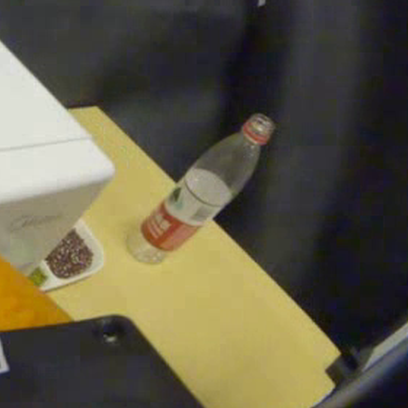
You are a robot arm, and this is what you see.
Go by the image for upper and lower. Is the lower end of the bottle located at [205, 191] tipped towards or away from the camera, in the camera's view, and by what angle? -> 30 deg away from the camera
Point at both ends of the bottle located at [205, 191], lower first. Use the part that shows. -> [134, 256] and [268, 118]
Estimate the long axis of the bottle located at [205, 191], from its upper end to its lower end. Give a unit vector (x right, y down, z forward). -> [-0.59, 0.63, 0.51]
